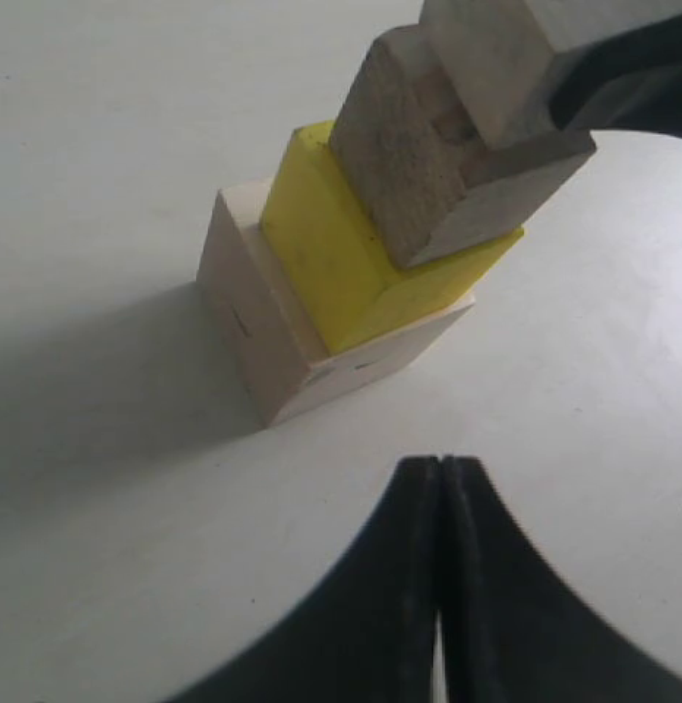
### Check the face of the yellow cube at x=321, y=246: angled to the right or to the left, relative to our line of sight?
Left.

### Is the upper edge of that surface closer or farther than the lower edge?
Closer.

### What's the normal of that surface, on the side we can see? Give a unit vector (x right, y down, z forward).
(-0.83, 0.37, -0.42)

